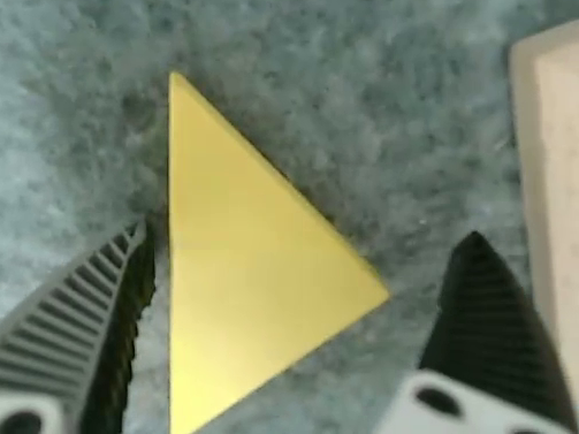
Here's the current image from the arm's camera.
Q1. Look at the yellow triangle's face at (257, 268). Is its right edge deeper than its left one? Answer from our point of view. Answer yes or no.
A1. yes

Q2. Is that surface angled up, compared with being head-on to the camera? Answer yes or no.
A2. no

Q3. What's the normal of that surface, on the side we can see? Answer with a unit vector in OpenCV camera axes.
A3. [0.22, 0.38, -0.90]

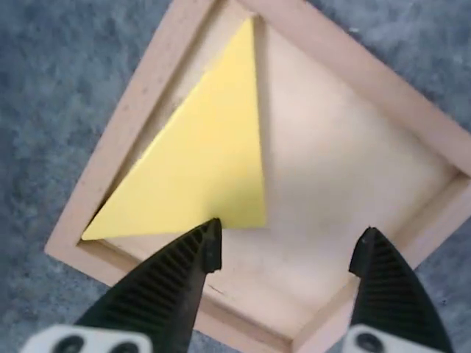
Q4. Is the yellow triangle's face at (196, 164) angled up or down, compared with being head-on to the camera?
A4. down

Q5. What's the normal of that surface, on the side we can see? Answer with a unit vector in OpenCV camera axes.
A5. [-0.03, 0.35, -0.93]

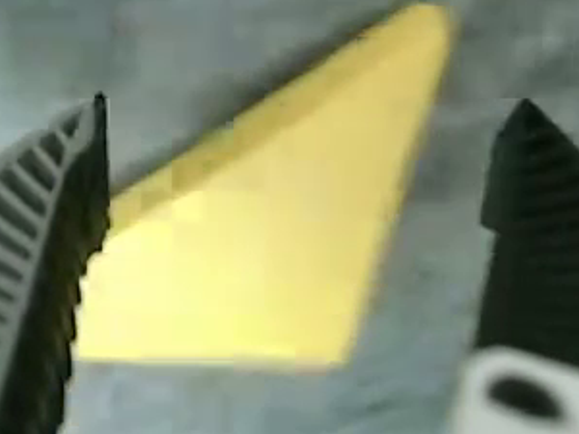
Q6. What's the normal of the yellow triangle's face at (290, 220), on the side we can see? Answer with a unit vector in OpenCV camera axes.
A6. [0.16, 0.68, -0.71]

